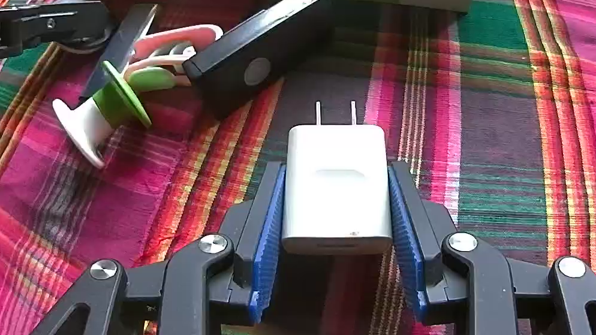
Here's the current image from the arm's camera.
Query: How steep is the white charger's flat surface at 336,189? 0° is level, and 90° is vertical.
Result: 4°.
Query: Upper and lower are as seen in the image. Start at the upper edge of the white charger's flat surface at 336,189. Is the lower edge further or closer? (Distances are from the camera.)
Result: Closer.
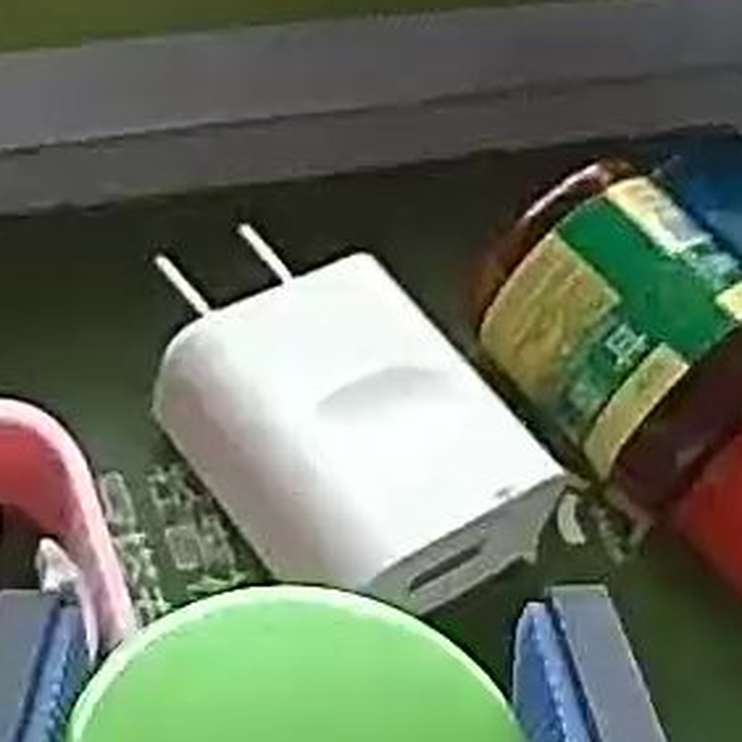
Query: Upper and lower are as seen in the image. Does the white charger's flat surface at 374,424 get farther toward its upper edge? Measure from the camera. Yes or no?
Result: Yes.
